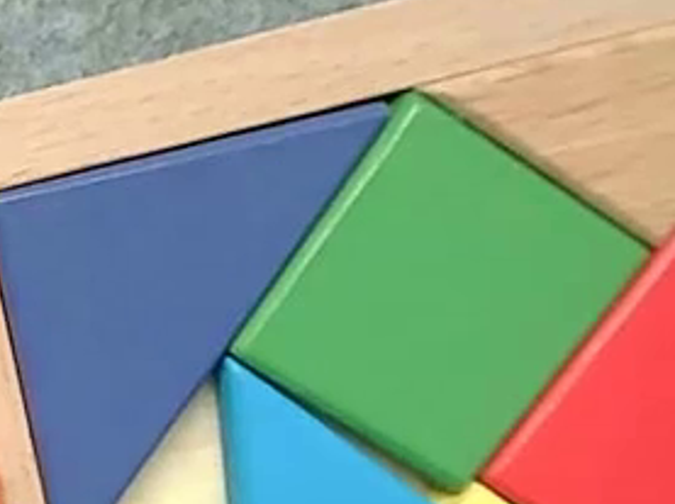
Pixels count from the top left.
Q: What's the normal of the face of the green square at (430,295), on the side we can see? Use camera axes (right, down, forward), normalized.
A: [0.33, 0.10, -0.94]
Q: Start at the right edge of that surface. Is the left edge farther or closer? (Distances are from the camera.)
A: closer
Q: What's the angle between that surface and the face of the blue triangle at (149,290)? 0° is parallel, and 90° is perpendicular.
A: 1 deg
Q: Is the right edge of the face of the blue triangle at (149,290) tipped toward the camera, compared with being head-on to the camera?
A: nope
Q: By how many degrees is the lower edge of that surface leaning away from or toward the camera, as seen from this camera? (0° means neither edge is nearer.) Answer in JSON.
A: {"direction": "away", "degrees": 8}
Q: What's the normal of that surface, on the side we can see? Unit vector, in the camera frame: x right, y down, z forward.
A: [0.33, 0.11, -0.94]
